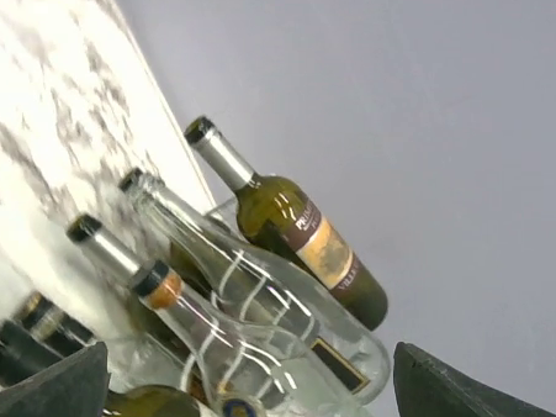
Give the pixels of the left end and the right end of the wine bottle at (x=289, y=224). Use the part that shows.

(x=188, y=127) and (x=386, y=317)

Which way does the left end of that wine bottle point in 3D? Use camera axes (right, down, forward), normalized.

(-0.70, -0.67, -0.26)

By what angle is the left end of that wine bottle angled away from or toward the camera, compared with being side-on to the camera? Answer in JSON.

{"direction": "toward", "degrees": 19}

